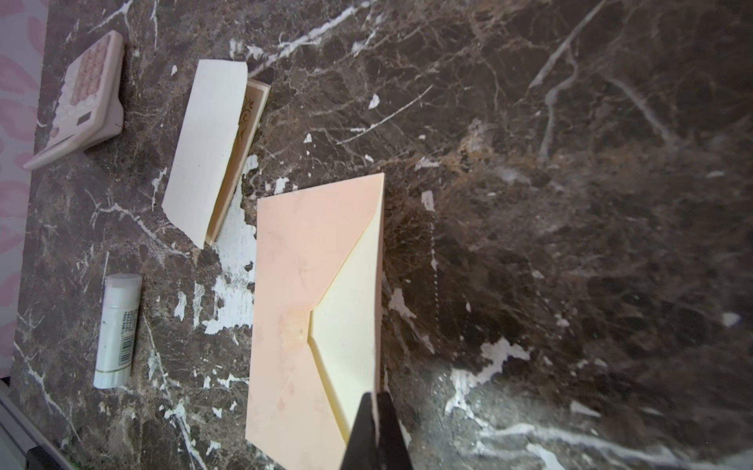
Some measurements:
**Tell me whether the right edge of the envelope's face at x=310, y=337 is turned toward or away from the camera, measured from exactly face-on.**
Toward the camera.

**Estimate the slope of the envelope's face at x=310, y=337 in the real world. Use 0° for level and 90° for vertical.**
10°.

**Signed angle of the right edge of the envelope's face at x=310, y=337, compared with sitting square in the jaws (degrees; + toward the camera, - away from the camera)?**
35

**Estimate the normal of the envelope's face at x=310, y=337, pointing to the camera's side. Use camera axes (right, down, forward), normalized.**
x=-0.56, y=-0.10, z=-0.82

